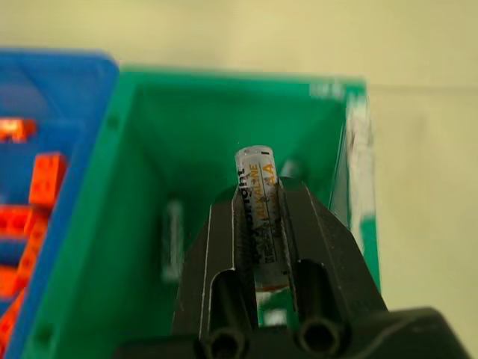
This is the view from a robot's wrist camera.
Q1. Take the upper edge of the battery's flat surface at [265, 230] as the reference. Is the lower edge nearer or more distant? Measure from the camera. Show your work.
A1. Normal (right, down, forward): [-0.04, -0.35, -0.93]
Result: nearer

